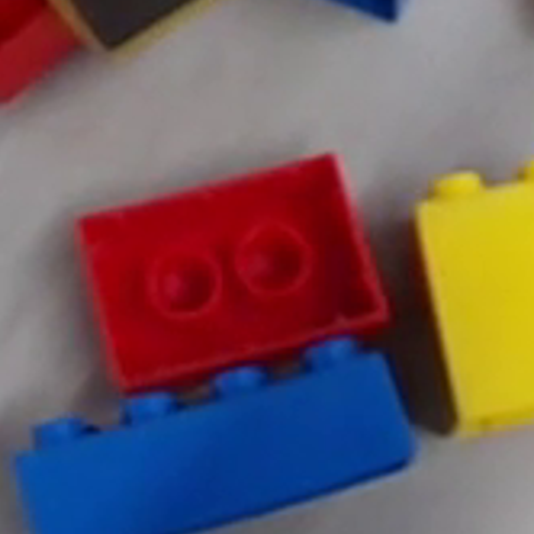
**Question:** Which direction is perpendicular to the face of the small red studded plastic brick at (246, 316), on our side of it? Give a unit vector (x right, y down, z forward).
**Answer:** x=-0.07, y=-0.28, z=-0.96

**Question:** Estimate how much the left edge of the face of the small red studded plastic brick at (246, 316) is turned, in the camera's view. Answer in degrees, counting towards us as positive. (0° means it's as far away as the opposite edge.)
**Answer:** -5

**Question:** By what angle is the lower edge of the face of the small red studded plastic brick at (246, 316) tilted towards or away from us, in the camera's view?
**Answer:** Towards us by 14 degrees.

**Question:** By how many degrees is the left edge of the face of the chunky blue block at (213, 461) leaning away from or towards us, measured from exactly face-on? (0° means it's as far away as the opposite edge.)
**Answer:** Away from us by 5 degrees.

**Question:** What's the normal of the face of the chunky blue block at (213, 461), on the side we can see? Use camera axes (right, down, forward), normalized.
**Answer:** x=-0.05, y=-0.16, z=-0.99

